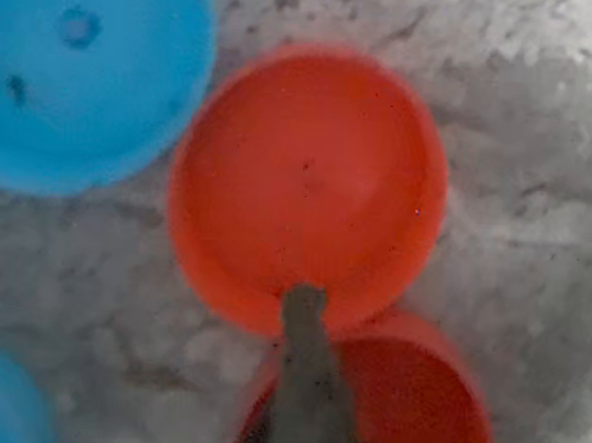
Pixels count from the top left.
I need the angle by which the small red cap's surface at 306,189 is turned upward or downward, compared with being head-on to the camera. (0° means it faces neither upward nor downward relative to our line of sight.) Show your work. Normal (right, down, forward): [-0.05, 0.32, -0.95]
Result: Downward by 17°
